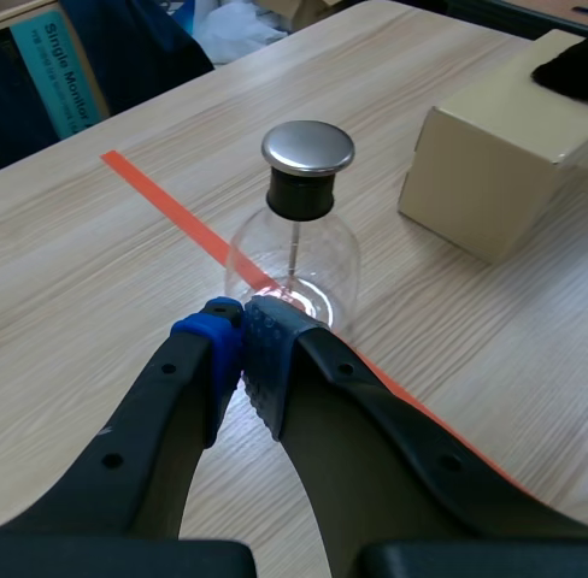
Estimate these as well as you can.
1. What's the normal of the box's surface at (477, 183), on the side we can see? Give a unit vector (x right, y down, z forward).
[-0.68, 0.53, -0.50]
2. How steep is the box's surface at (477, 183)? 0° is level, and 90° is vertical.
89 deg
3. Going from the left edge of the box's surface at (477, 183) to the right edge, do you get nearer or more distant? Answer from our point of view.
nearer
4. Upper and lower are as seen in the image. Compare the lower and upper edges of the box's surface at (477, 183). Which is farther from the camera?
lower
